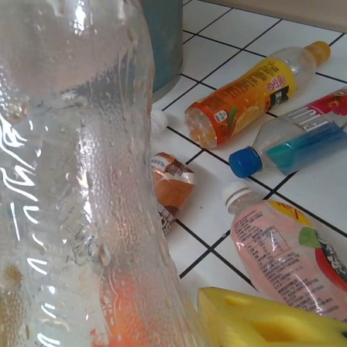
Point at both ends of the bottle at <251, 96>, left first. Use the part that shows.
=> <190, 136> and <328, 44>
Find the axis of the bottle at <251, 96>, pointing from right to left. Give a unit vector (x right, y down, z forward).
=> x=-0.78, y=0.54, z=-0.33
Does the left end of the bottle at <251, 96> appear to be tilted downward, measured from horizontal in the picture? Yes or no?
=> yes
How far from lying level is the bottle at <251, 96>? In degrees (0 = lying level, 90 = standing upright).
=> 0°
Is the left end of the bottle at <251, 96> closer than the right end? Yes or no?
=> yes
